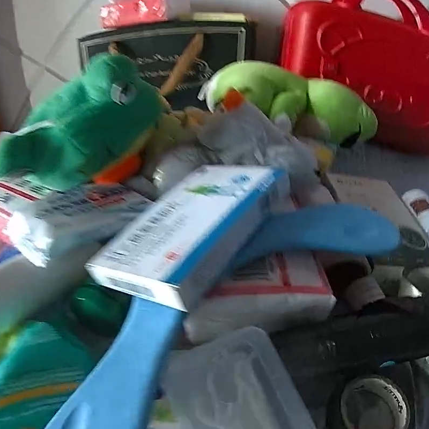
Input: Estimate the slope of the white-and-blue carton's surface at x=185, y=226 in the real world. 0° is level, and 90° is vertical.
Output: 10 degrees
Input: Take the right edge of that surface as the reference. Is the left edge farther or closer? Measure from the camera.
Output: farther
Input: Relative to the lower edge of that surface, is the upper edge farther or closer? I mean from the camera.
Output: farther
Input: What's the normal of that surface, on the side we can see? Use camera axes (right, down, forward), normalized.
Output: (-0.18, -0.83, -0.53)
